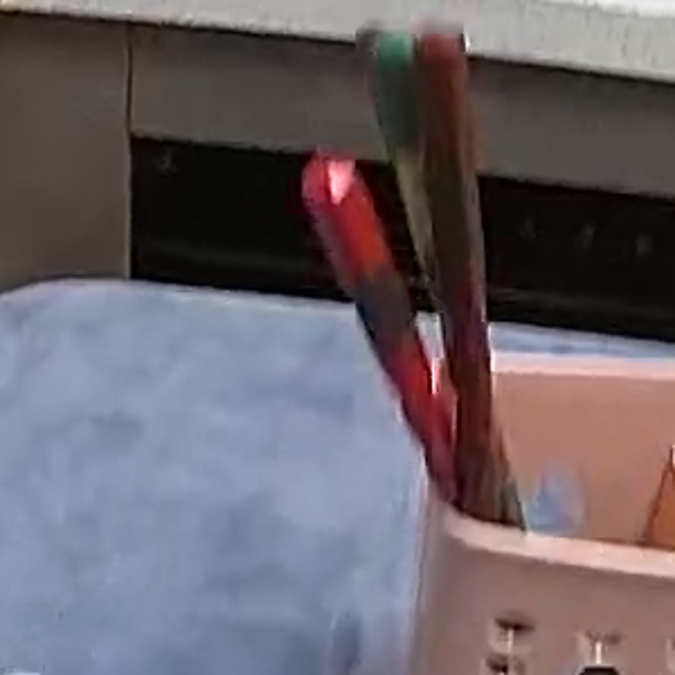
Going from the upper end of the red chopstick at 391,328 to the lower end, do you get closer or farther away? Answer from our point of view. Farther away
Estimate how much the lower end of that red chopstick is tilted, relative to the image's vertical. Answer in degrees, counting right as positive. 22
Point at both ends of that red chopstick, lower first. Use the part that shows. 462,501 and 319,155
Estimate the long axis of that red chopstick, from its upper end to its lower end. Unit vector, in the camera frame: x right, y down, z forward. [0.28, 0.60, 0.75]
